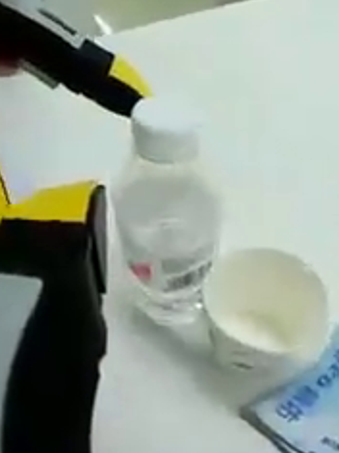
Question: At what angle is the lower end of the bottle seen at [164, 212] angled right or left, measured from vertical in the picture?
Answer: 3° right

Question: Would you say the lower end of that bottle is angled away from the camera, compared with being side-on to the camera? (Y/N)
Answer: Y

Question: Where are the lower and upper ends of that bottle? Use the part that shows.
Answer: [172, 323] and [161, 99]

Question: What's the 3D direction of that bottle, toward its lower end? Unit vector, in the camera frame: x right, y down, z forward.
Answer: (0.02, 0.76, 0.65)

